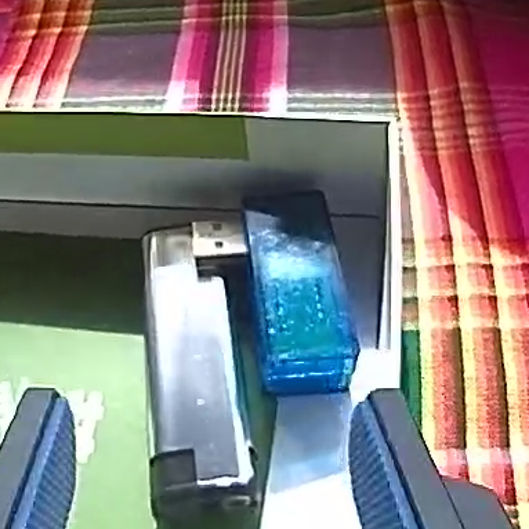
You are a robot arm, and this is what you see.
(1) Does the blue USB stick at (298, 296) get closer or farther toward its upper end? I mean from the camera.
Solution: Farther
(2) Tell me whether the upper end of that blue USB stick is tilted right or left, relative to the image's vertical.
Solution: Left
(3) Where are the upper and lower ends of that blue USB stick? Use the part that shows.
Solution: (276, 195) and (319, 398)
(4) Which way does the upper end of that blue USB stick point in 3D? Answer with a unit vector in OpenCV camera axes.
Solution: (-0.15, -0.80, 0.58)
